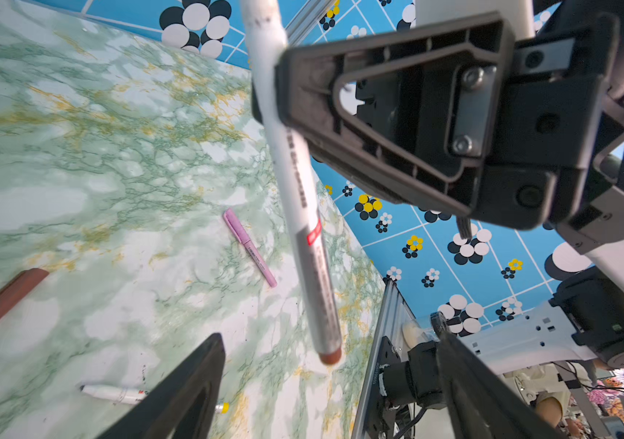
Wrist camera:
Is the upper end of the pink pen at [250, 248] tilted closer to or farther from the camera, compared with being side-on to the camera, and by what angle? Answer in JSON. {"direction": "closer", "degrees": 3}
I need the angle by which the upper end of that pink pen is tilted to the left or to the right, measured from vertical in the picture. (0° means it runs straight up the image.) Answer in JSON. {"direction": "left", "degrees": 34}
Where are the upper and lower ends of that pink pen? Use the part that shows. [225, 210] and [275, 285]
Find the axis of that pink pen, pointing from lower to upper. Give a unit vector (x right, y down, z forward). x=-0.56, y=-0.82, z=-0.11
